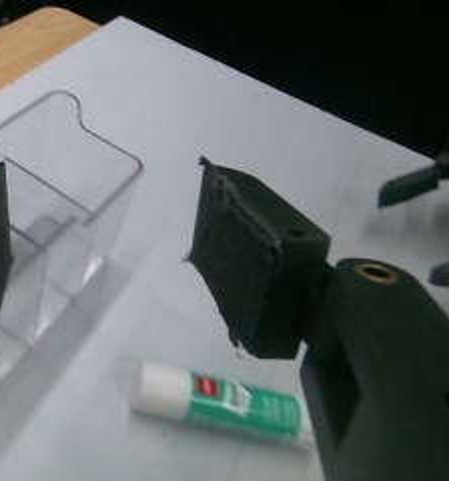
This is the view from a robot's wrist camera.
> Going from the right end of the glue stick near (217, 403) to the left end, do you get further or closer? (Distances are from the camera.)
closer
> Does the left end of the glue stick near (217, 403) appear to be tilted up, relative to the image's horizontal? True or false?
true
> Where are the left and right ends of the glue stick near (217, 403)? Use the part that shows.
(133, 383) and (314, 425)
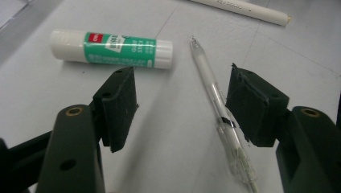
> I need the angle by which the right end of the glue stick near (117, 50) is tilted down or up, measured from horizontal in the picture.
6 deg down
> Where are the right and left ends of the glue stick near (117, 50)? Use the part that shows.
(172, 55) and (50, 43)
